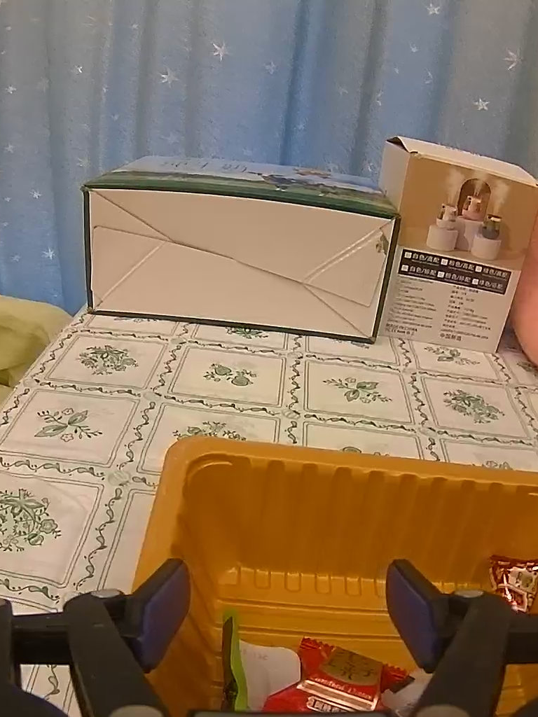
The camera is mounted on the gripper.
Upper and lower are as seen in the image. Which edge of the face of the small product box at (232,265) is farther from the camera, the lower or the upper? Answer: the lower edge
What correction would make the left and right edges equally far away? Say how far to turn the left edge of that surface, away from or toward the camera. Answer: turn it toward the camera by 6°
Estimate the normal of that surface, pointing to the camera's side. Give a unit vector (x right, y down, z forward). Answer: x=-0.04, y=0.44, z=-0.90
